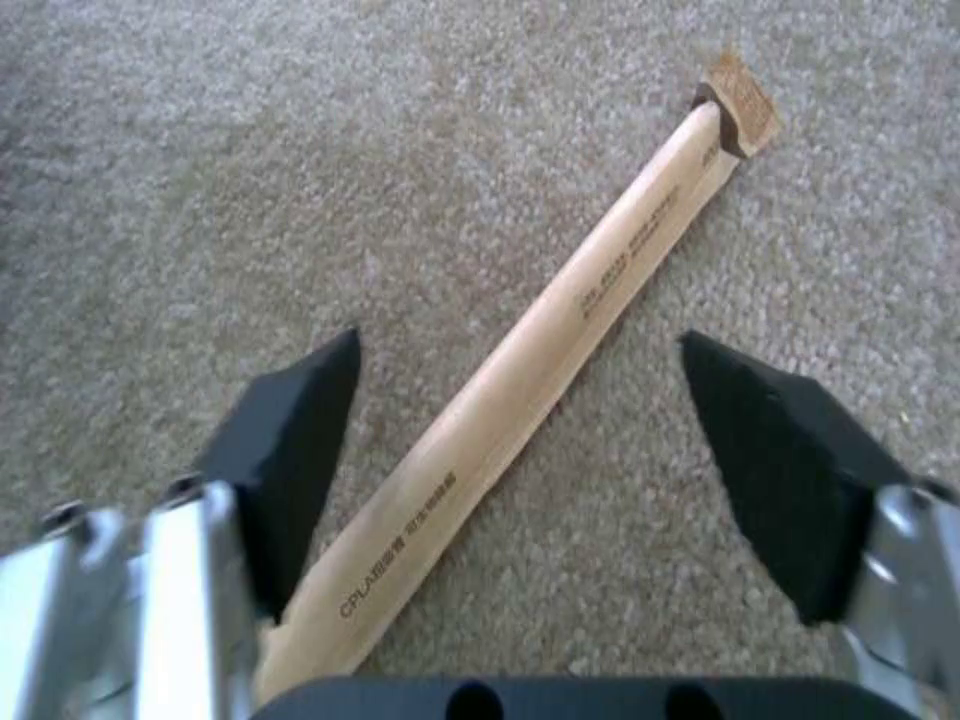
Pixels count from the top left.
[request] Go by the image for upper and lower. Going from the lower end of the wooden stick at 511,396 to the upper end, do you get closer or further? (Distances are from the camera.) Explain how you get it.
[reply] Ends: upper 757,84; lower 265,704
Axis, lower to upper (right, down, forward): [0.72, -0.65, 0.24]
Result: further
